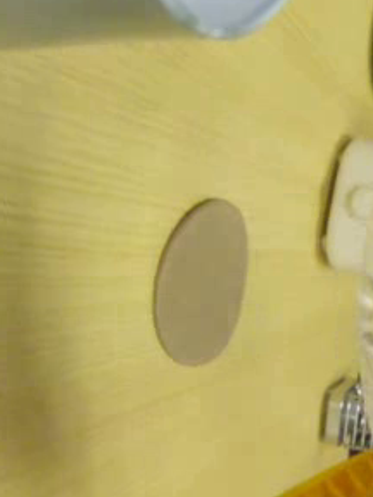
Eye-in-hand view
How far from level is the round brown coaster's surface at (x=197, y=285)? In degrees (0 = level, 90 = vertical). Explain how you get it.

Normal (right, down, forward): (0.78, 0.14, -0.60)
Up: (0.79, 0.14, -0.60)
Result: 0 degrees.

